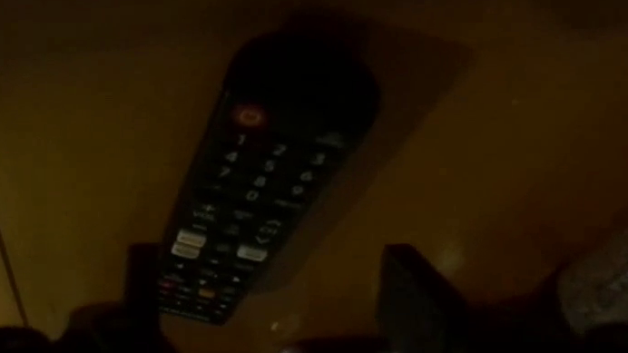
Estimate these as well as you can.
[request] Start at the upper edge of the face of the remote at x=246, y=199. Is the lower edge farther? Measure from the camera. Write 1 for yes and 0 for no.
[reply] 1
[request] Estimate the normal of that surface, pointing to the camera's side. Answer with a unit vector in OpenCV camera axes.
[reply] [-0.04, 0.81, -0.59]
